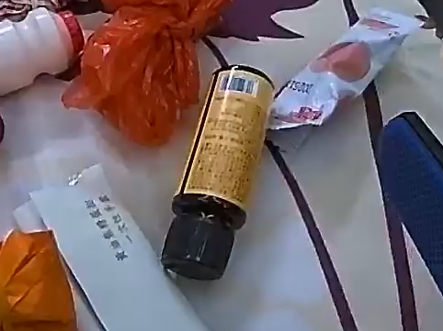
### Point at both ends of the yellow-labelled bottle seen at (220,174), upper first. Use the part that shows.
(247,67) and (190,279)

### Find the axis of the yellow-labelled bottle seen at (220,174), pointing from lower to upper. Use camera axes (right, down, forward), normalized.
[0.22, -0.89, 0.39]

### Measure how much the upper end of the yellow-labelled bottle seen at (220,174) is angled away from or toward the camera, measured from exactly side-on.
away by 23 degrees

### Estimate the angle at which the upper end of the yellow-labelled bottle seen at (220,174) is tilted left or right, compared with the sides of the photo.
right by 15 degrees

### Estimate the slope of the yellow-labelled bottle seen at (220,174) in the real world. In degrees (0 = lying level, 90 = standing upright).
5 degrees

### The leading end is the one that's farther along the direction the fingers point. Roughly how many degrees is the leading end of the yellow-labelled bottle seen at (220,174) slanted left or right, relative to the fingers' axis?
right by 20 degrees

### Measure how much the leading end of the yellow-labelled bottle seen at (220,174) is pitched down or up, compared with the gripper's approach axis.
up by 32 degrees

